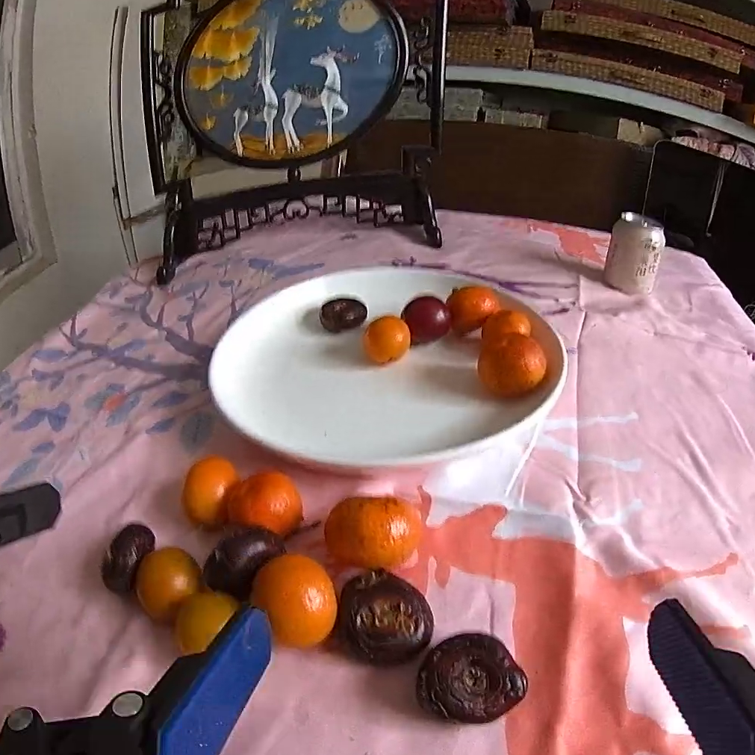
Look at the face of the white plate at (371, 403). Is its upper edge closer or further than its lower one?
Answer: Further.
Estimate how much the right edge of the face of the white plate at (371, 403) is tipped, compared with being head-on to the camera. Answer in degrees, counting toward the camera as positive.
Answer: 6
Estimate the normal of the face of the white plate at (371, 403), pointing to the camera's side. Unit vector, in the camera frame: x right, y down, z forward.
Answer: x=-0.05, y=-0.82, z=-0.57
